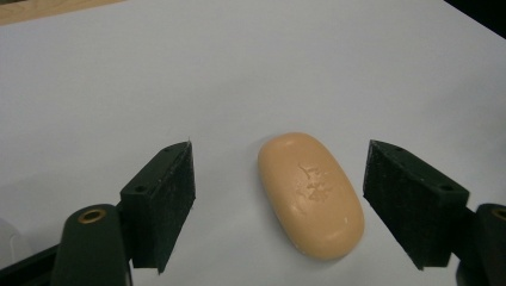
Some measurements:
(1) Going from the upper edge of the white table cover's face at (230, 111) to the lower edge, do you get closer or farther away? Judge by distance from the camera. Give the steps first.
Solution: Normal (right, down, forward): x=0.08, y=-0.51, z=-0.85
Result: closer
